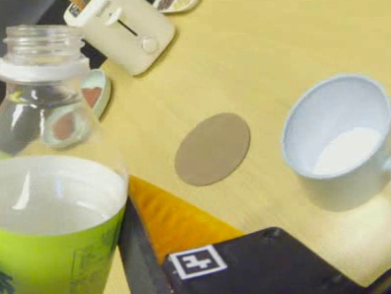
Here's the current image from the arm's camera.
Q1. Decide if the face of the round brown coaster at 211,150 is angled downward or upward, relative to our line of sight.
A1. Up.

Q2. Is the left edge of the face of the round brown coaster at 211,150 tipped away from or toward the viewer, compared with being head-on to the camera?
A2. Away.

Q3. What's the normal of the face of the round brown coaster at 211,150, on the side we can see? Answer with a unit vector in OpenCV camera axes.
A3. x=-0.58, y=-0.52, z=-0.62

